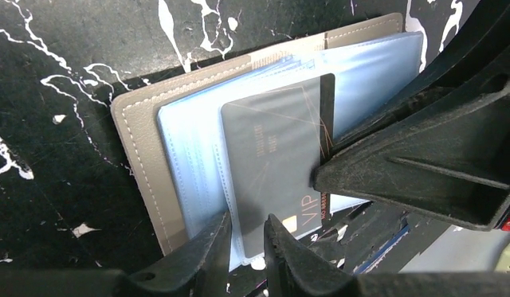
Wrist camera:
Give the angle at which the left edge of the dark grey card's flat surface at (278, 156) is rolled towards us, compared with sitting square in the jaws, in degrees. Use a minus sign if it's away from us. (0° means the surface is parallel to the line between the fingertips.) 27
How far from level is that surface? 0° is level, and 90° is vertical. 9 degrees
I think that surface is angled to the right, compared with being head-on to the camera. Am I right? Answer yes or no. yes
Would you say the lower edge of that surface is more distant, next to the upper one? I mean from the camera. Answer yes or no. yes
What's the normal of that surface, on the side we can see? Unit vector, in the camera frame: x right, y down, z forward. x=0.45, y=0.39, z=-0.80
